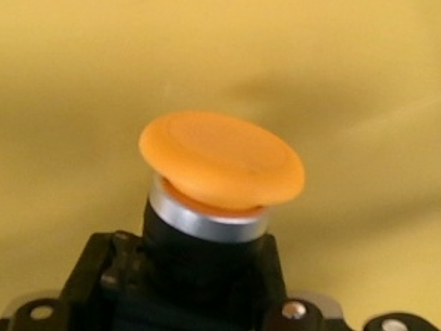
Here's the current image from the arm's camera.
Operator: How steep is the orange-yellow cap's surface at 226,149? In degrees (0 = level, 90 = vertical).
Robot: 83 degrees
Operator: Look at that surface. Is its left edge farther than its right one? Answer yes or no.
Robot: no
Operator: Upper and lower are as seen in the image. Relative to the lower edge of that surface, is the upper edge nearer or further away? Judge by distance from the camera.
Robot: further away
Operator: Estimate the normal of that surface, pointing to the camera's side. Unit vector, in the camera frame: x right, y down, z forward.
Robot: (0.22, -0.81, -0.54)
